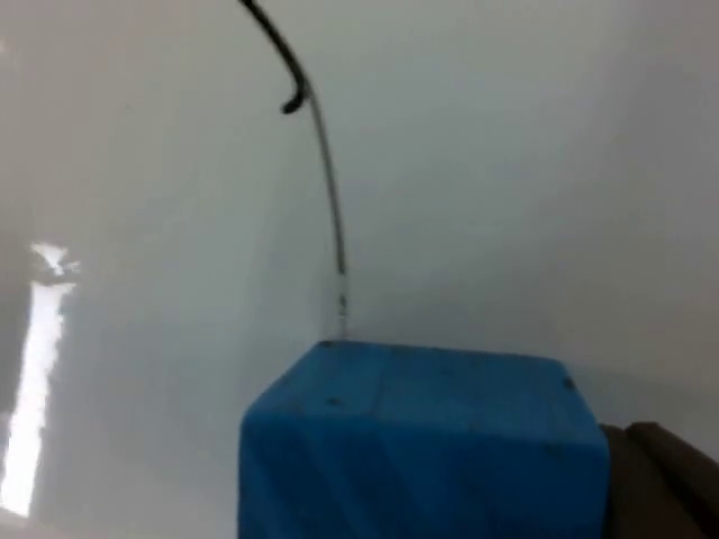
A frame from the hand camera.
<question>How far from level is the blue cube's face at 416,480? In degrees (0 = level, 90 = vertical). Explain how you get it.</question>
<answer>Normal (right, down, forward): (-0.15, -0.04, -0.99)
Up: (-0.17, 0.10, -0.98)
Result: 8 degrees.</answer>
